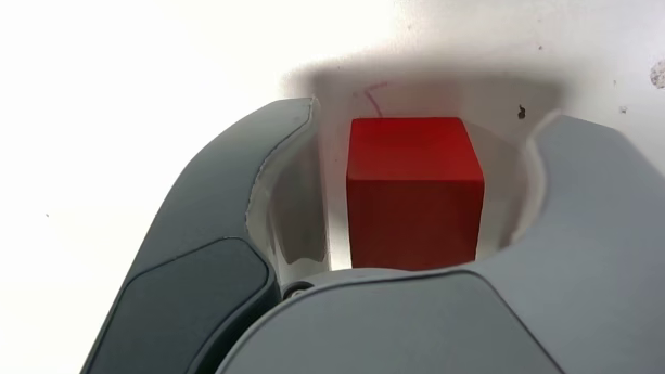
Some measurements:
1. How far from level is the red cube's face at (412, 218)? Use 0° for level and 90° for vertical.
8°.
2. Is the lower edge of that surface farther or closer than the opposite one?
Farther.
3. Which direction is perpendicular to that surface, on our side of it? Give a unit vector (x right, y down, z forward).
[-0.07, 0.48, -0.87]
